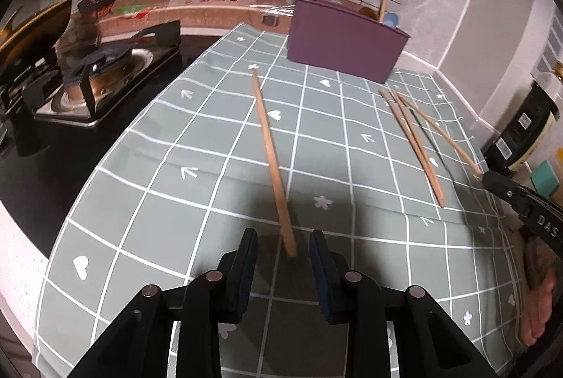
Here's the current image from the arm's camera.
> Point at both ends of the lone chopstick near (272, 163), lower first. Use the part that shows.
(293, 257) and (253, 69)
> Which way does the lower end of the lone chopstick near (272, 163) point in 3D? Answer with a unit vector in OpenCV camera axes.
[0.18, 0.82, -0.54]
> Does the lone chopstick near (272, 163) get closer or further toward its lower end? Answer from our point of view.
closer
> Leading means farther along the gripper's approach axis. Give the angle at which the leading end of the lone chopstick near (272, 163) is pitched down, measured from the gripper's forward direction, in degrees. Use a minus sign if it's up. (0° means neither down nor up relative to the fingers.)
-38
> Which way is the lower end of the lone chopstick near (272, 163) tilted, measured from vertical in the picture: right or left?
right
